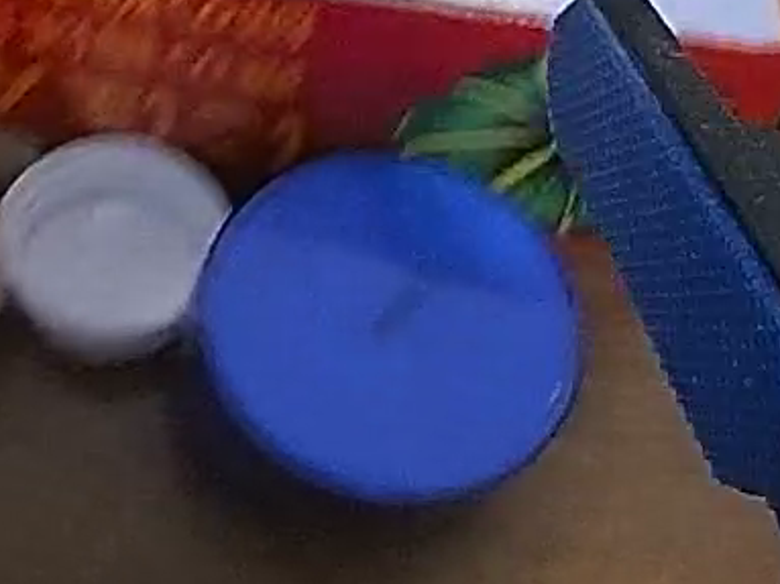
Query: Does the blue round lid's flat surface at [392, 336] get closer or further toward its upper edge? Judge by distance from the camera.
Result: Further
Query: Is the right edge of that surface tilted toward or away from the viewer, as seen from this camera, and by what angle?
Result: Away from the viewer by 20°
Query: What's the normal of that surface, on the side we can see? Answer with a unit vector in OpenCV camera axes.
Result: (0.31, -0.42, -0.85)
